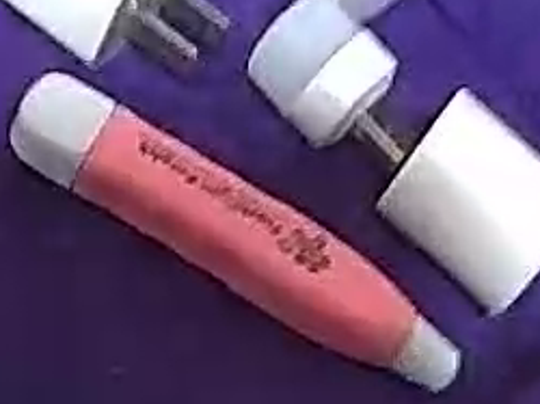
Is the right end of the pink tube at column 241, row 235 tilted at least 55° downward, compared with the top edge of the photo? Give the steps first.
Ends: right column 454, row 375; left column 21, row 104
Result: No.

